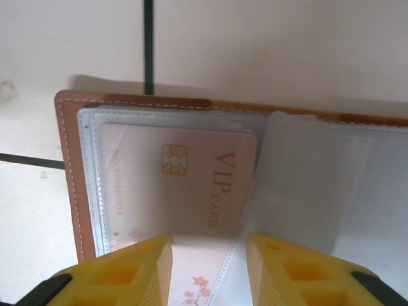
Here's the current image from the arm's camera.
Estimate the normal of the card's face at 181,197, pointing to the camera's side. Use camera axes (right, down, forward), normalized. x=-0.12, y=0.33, z=-0.94
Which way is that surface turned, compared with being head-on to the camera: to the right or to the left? left
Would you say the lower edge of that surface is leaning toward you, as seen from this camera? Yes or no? no
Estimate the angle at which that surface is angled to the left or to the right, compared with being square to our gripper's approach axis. left by 6°
